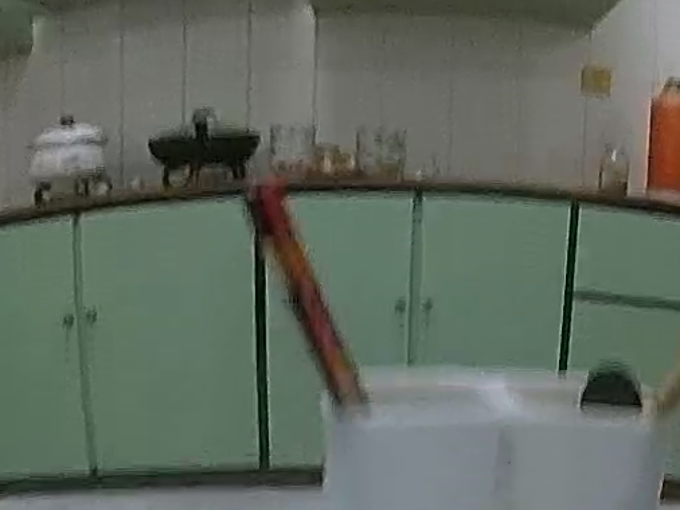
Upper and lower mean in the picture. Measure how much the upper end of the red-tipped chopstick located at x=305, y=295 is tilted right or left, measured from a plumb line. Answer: Left by 21 degrees.
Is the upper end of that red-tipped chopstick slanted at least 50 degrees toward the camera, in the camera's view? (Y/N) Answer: N
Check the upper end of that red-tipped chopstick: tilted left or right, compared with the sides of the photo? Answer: Left.
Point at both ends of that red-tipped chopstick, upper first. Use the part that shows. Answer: x=257, y=183 and x=354, y=408
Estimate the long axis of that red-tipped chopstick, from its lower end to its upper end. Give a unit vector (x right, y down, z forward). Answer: x=-0.31, y=-0.83, z=-0.46
